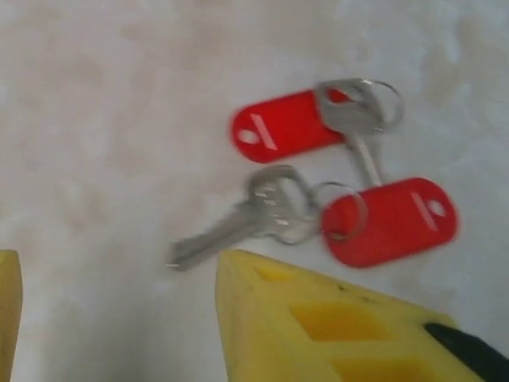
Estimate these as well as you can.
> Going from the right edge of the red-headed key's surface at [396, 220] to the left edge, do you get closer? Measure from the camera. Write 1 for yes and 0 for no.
1
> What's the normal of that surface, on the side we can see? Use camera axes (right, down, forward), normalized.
[0.33, -0.30, -0.90]
